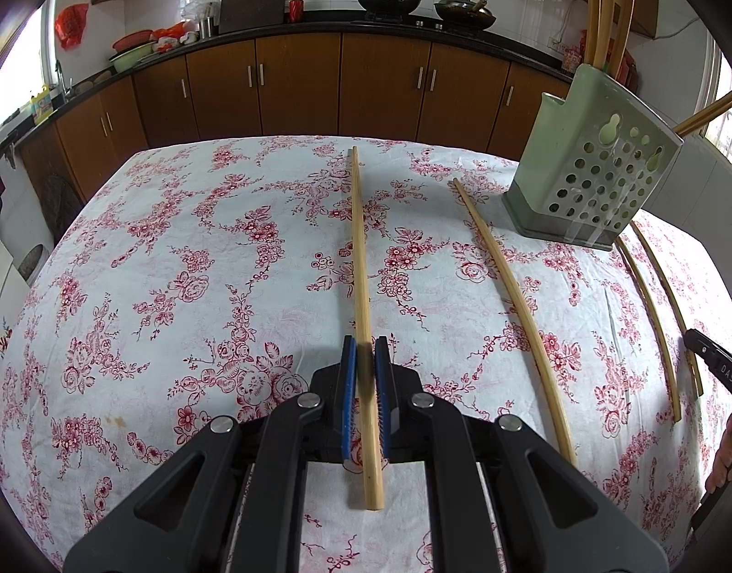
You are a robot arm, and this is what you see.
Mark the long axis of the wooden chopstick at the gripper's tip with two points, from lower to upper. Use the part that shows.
column 374, row 510 and column 354, row 145

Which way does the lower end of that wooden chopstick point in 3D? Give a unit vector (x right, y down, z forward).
(0.05, 0.81, -0.58)

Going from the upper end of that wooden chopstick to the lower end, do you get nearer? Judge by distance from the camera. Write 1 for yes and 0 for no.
1

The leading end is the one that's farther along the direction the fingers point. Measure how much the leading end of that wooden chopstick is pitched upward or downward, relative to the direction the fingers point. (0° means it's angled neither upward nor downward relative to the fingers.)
upward by 37 degrees

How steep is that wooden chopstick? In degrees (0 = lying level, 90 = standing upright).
0 degrees

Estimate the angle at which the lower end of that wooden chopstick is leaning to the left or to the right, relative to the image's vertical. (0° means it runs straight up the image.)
to the right by 3 degrees

